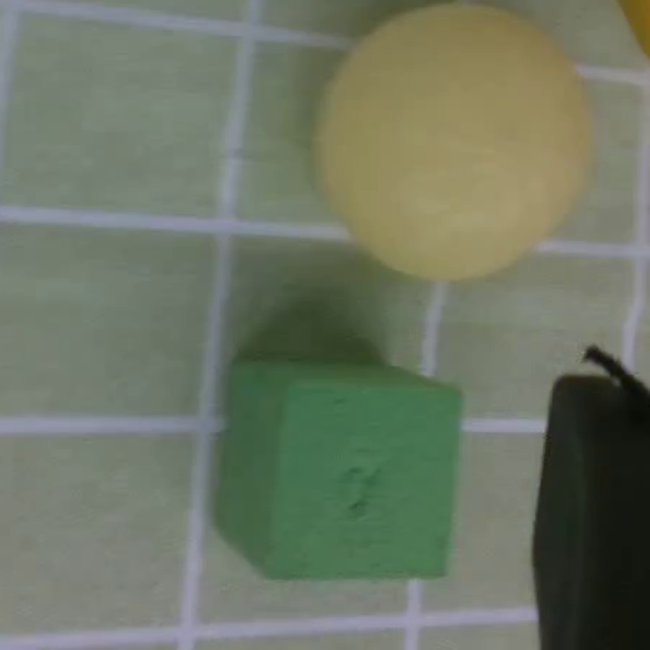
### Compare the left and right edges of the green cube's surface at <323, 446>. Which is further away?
Right

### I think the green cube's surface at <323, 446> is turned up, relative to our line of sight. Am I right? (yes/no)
No

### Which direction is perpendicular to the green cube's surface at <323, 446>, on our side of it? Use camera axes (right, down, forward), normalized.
x=0.37, y=0.08, z=-0.93

